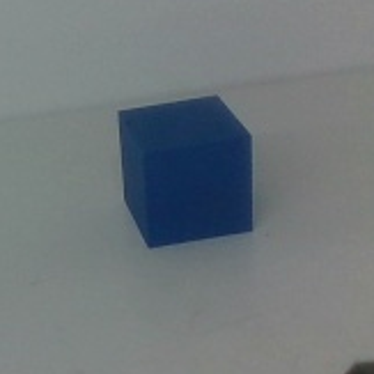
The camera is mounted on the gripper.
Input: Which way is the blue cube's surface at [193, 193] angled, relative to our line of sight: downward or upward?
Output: downward
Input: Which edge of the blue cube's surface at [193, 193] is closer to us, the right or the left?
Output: the left edge
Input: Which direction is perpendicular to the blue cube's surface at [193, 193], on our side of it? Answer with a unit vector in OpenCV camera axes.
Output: x=0.23, y=0.50, z=-0.83
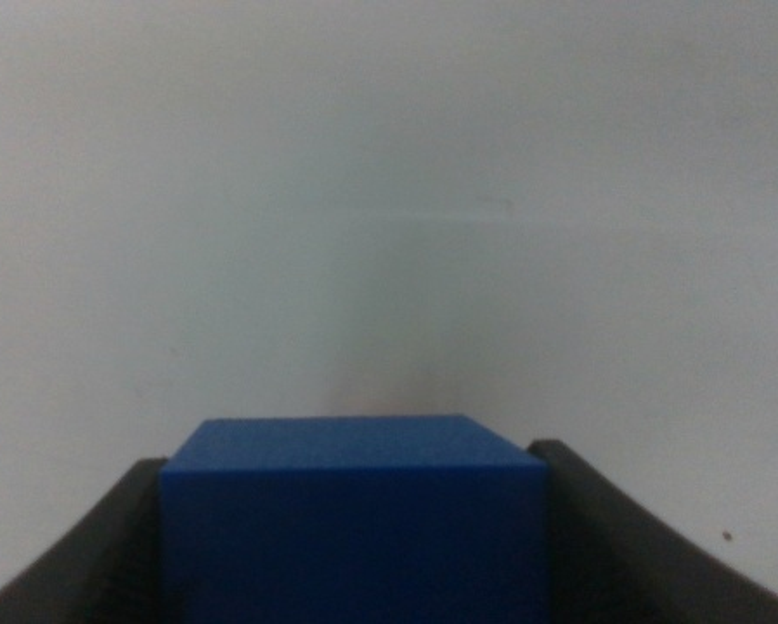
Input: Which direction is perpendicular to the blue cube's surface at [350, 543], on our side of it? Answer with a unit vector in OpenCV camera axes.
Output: x=0.15, y=-0.08, z=-0.99
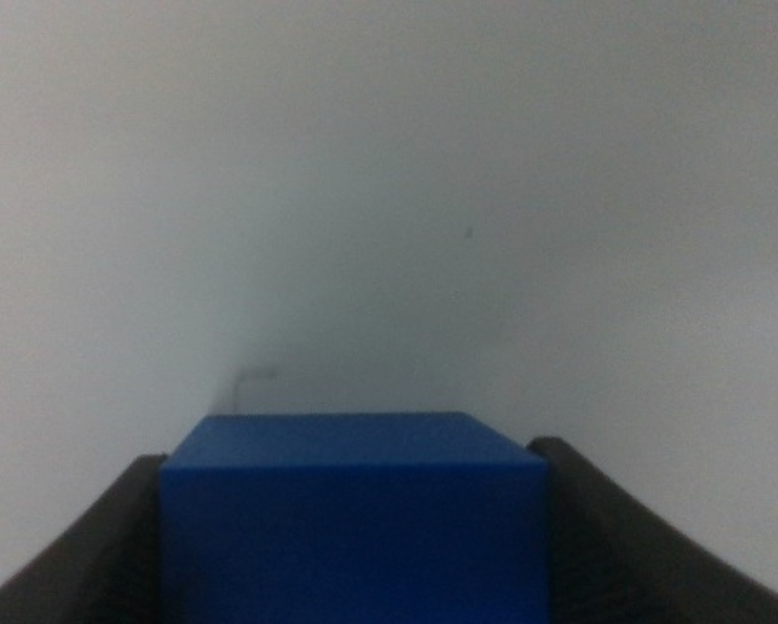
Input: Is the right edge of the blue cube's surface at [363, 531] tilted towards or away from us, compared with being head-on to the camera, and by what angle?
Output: 6° away from us
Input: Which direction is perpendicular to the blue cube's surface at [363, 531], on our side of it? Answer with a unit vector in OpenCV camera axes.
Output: x=0.14, y=0.03, z=-0.99
